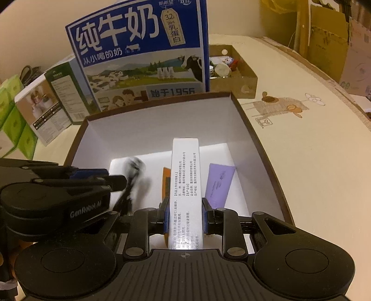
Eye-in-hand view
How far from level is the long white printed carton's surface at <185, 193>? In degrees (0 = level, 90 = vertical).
8°
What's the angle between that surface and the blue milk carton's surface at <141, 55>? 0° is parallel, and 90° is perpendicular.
86°
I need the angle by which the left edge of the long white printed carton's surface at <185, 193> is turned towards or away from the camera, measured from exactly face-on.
towards by 1°
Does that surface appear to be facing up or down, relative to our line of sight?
up
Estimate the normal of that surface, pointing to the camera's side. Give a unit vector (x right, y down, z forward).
[0.01, -0.59, -0.81]
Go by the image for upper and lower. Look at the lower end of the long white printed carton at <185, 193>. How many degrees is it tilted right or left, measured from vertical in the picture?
left by 1°
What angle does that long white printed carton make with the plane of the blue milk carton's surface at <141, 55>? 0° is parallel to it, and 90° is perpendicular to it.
83°
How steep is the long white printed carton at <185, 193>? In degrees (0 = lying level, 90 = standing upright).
3°
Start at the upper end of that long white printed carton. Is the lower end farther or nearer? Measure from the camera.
nearer
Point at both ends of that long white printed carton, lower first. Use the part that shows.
<185, 249> and <186, 137>
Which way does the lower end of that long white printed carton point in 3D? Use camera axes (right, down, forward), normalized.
[-0.01, 0.80, -0.59]
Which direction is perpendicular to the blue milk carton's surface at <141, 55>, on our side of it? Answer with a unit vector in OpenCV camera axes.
[-0.10, 0.75, -0.65]
